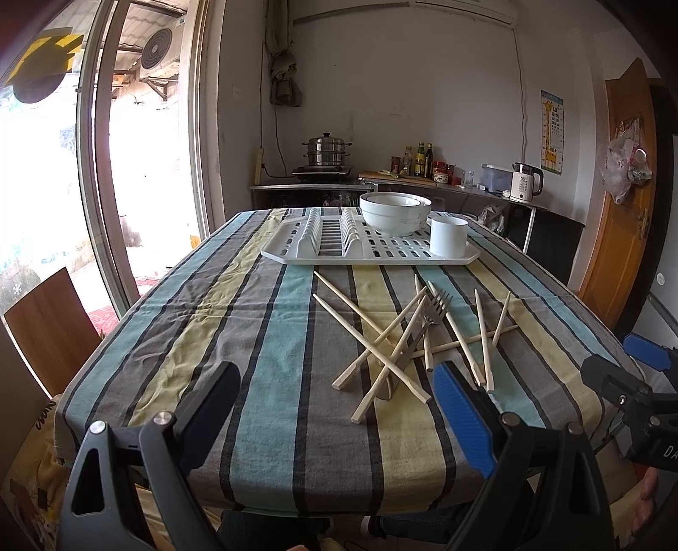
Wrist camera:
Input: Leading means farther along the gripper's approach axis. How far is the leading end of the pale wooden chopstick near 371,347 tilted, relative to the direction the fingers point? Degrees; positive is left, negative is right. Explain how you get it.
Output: Ends: left 313,294; right 429,399
Axis, right to left (right, down, forward): x=-0.50, y=-0.34, z=0.80
Fingers: x=-0.03, y=-0.20, z=0.98
Result: 29
